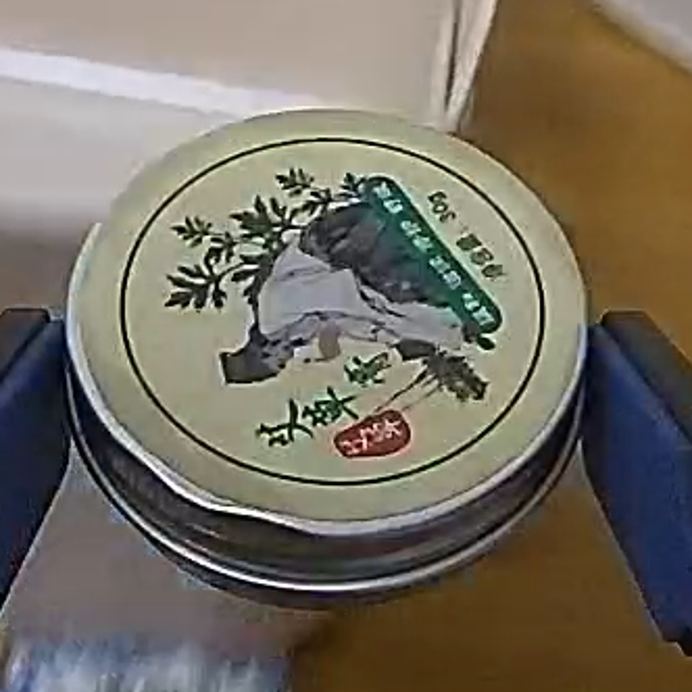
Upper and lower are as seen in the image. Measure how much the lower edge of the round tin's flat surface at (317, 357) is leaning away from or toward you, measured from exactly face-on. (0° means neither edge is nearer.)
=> Toward by 31°
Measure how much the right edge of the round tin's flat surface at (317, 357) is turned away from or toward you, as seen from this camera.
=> Toward by 1°
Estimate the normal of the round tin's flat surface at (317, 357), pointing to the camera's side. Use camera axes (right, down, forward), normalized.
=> x=0.00, y=-0.52, z=-0.85
